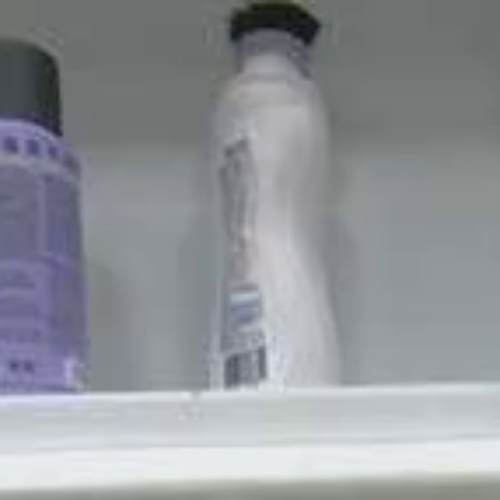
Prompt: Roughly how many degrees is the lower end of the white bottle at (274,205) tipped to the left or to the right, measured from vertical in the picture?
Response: 1° right

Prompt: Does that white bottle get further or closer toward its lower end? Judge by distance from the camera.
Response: closer

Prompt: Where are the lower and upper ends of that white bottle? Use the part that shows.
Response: (276,386) and (271,5)

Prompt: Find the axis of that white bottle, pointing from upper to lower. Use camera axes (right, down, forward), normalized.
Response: x=0.00, y=0.91, z=-0.42

